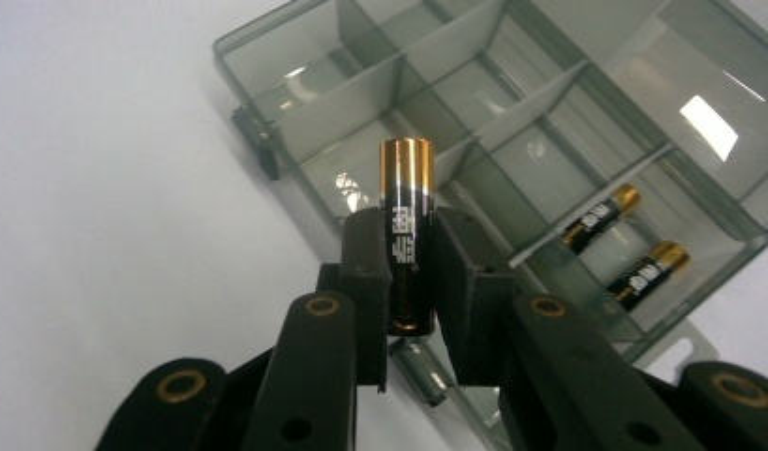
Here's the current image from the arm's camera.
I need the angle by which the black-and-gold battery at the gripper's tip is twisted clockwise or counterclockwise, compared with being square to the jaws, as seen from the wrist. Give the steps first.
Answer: Ends: upper column 408, row 137; lower column 410, row 335
Axis, lower to upper (right, down, forward): x=-0.01, y=-1.00, z=0.07
Fingers: x=-0.04, y=-0.31, z=0.95
Result: 1° CCW.
